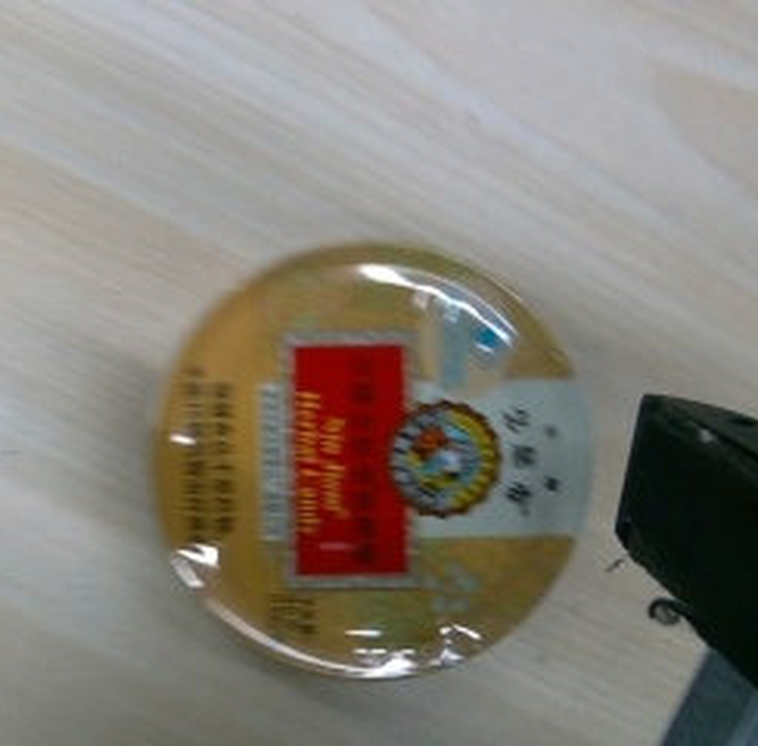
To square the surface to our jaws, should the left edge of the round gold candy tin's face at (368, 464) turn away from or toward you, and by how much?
turn it toward me by 1°
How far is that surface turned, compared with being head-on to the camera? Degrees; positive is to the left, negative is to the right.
-11
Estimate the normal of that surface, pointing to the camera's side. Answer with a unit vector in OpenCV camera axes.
[0.20, 0.02, -0.98]
